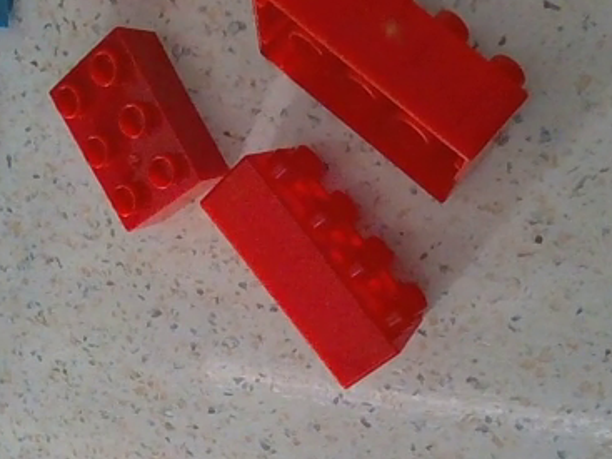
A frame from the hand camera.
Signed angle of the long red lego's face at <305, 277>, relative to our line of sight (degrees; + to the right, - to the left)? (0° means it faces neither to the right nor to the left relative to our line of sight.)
-19
